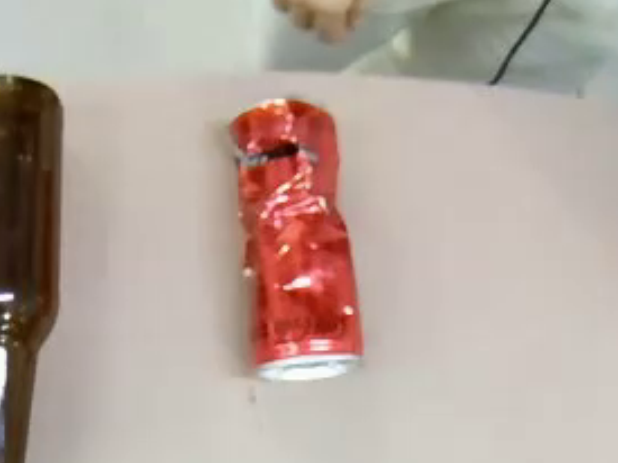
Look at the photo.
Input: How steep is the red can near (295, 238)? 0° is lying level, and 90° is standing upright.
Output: 6 deg
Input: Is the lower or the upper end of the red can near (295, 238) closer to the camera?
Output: the lower end
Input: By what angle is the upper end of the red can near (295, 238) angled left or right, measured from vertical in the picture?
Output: left by 6 deg
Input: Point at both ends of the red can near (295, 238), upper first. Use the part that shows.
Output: (278, 99) and (306, 377)
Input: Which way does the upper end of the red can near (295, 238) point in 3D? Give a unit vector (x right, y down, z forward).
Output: (-0.08, -0.90, 0.43)
